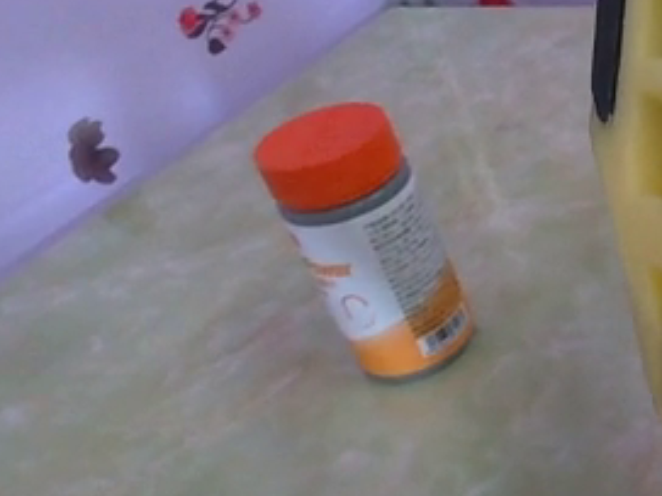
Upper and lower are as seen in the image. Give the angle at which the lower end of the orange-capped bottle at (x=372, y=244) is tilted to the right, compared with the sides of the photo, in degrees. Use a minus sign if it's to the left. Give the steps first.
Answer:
Ends: lower (x=430, y=370); upper (x=312, y=111)
Result: 24
